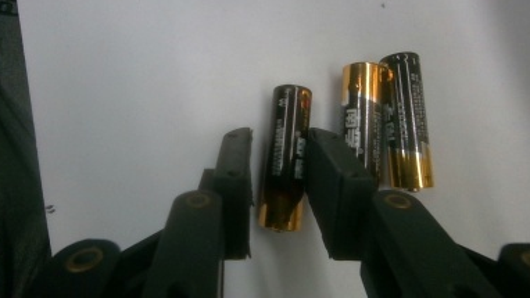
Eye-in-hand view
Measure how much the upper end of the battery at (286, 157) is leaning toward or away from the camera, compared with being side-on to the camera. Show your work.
Ends: upper (294, 86); lower (277, 231)
Axis, lower to upper (right, down, forward): [0.13, -0.99, 0.06]
Result: Away by 2 degrees.
